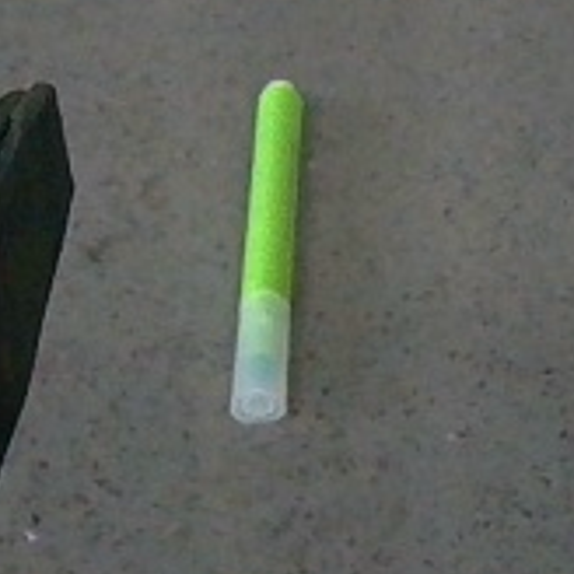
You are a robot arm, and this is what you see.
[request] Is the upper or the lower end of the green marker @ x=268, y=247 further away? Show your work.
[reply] Ends: upper x=281, y=82; lower x=255, y=422
Axis, lower to upper (right, down, forward): (0.03, -0.78, 0.63)
Result: upper
